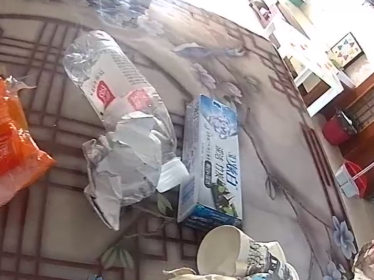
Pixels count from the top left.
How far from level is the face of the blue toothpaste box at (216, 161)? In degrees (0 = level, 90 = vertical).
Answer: 2°
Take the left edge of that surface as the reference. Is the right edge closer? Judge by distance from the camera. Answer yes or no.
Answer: no
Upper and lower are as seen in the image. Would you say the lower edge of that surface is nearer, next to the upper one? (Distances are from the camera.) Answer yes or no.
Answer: yes
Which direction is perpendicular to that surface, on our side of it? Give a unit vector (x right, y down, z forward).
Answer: [0.47, -0.61, -0.64]
